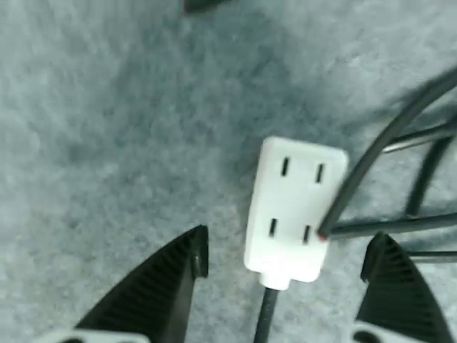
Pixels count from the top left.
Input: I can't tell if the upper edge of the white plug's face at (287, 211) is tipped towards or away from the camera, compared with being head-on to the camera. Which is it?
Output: towards the camera
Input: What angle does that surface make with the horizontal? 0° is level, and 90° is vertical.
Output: 5 degrees
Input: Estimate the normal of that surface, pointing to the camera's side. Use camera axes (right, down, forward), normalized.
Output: (-0.07, 0.11, -0.99)
